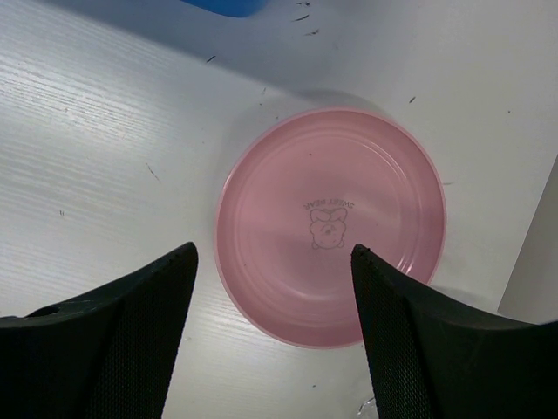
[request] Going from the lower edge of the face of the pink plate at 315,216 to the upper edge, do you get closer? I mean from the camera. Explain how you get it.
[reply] Normal (right, down, forward): x=0.20, y=0.16, z=-0.97
Result: Yep
